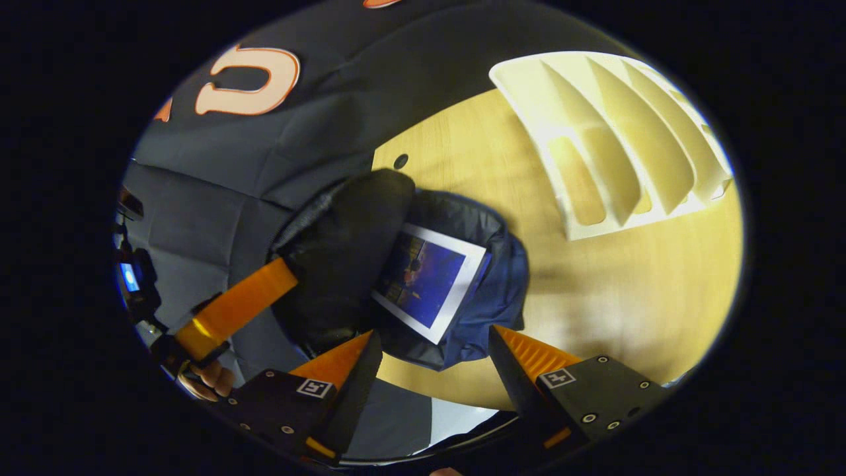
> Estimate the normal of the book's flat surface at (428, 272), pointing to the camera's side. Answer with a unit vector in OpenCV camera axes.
x=-0.63, y=-0.17, z=-0.75
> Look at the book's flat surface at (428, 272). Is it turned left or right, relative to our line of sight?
Left.
